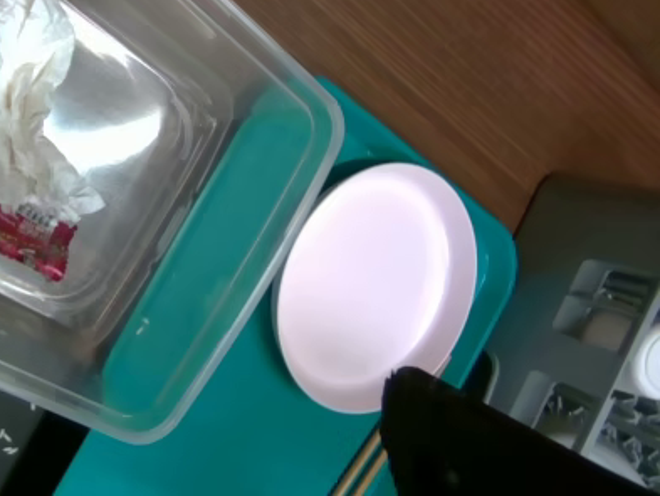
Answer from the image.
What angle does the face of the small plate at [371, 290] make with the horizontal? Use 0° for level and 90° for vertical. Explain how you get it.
Normal (right, down, forward): (0.64, 0.23, -0.73)
Up: (0.65, 0.21, -0.73)
Result: 1 degree.

